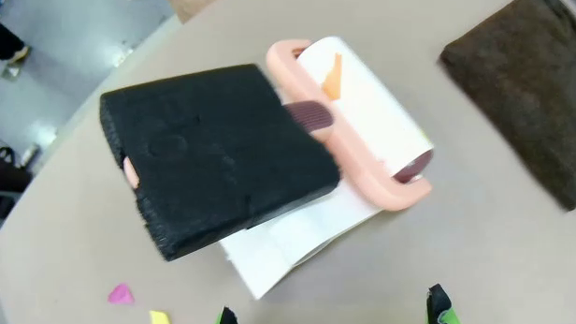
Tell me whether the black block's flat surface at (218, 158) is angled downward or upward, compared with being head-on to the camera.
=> Up.
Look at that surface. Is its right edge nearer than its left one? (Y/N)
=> N
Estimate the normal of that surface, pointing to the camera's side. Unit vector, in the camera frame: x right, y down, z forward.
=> x=0.34, y=-0.56, z=-0.75
